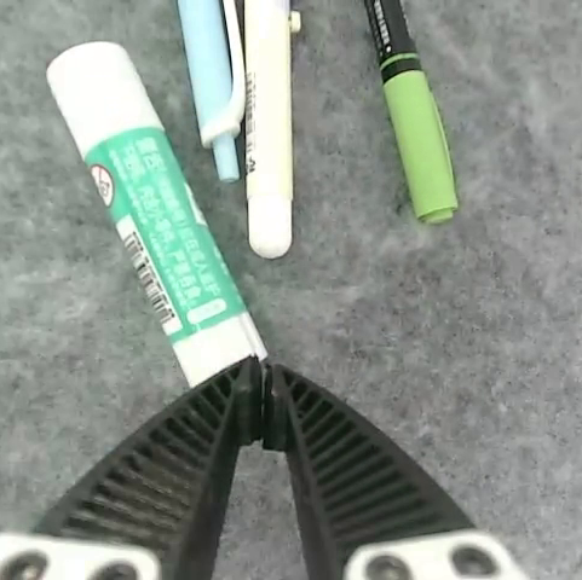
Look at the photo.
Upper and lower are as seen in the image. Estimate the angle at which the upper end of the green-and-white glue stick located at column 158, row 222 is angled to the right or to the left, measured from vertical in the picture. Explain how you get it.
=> Ends: upper column 75, row 46; lower column 230, row 374
Result: 25 deg to the left
